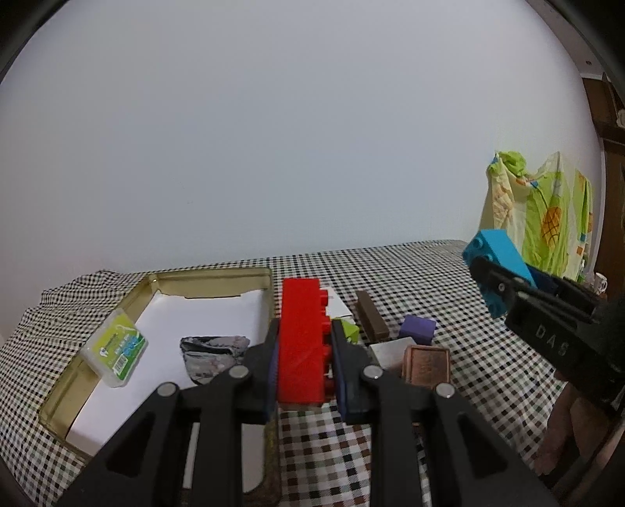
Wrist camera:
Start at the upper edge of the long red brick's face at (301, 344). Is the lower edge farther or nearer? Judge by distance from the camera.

nearer

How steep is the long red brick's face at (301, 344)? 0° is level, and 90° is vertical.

28 deg

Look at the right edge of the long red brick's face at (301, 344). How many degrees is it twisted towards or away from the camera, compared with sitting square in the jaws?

1 deg towards

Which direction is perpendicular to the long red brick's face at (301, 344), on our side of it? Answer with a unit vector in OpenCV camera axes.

x=0.01, y=-0.67, z=-0.74

